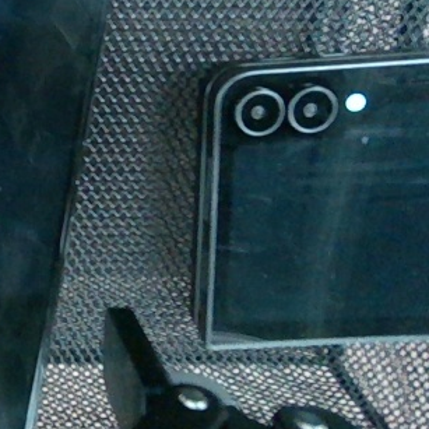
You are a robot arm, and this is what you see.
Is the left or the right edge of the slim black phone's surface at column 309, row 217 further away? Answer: right
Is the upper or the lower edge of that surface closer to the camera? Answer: upper
